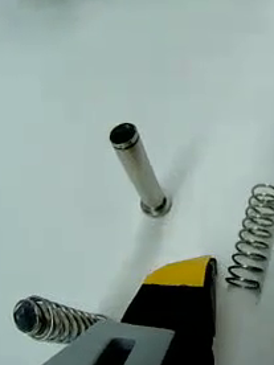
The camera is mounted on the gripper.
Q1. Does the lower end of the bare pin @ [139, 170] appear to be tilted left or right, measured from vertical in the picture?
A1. Right.

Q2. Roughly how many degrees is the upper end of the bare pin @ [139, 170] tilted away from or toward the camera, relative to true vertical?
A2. 0°.

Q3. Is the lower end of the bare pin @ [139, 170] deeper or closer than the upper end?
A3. Deeper.

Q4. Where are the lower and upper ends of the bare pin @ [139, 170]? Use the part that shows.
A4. [160, 216] and [120, 124]

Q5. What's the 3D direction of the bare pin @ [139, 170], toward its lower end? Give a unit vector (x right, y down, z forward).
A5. (0.26, 0.52, 0.81)

